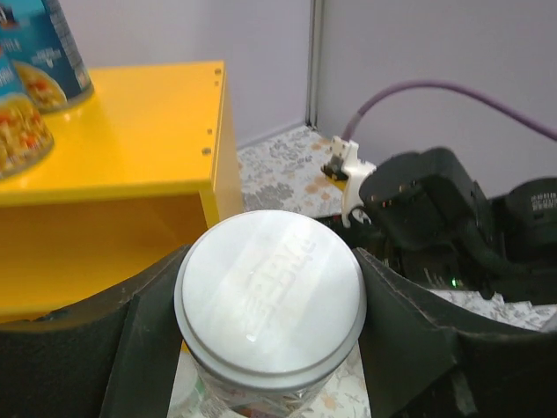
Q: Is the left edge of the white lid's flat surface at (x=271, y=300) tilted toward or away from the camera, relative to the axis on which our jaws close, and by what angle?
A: toward by 3°
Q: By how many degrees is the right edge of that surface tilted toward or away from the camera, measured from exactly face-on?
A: away by 3°
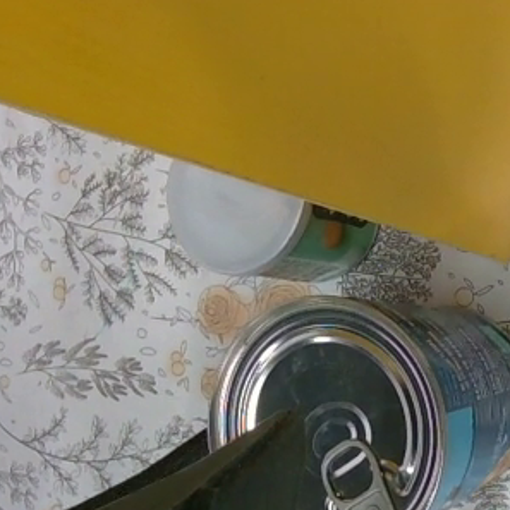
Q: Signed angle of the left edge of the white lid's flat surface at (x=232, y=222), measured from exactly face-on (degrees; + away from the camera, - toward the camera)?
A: 39
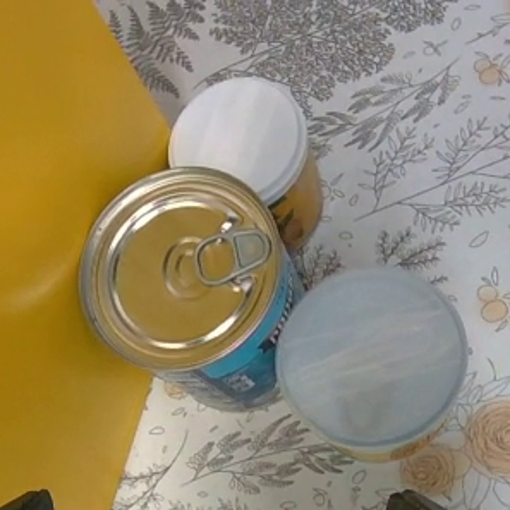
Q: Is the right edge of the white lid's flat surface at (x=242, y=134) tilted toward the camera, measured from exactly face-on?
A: yes
